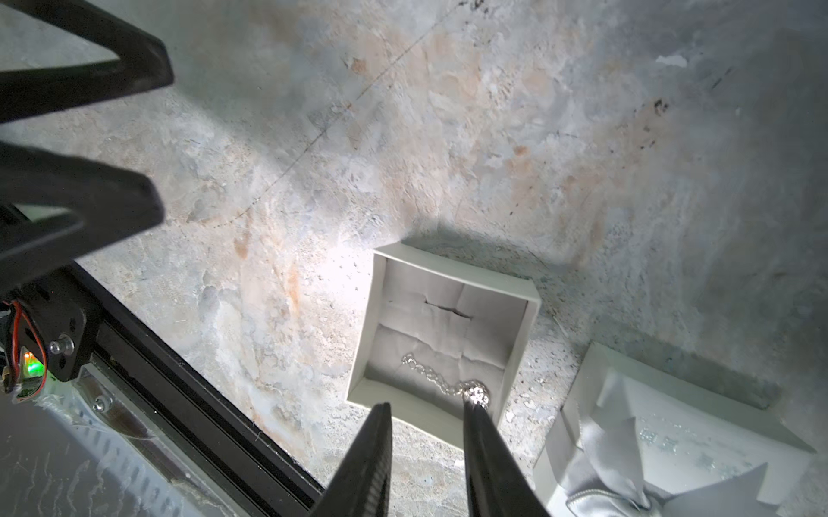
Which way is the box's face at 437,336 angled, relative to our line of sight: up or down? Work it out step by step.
Normal (right, down, forward): [-0.26, 0.13, -0.96]
Result: Down
